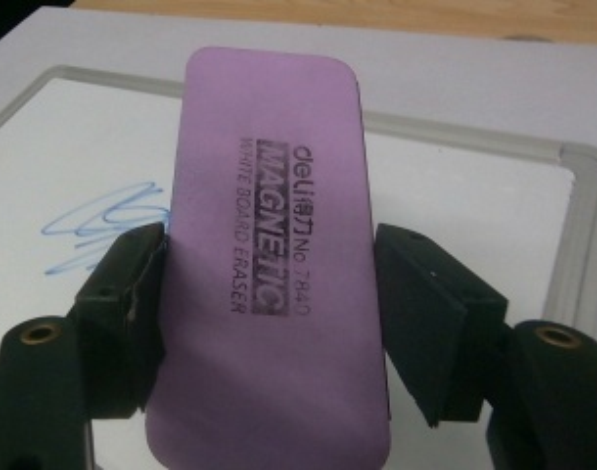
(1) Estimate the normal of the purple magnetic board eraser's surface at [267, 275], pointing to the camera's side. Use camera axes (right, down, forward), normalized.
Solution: [0.16, -0.35, -0.93]
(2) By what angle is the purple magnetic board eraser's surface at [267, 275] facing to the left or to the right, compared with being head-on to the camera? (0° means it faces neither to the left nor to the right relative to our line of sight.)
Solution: 5° to the right
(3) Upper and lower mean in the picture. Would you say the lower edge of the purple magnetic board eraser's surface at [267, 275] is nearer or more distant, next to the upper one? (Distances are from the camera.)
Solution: nearer
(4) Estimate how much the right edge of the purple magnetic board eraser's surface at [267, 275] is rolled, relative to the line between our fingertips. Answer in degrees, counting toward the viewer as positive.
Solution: 0
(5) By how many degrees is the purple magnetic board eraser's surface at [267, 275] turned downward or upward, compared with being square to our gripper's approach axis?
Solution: 38° upward
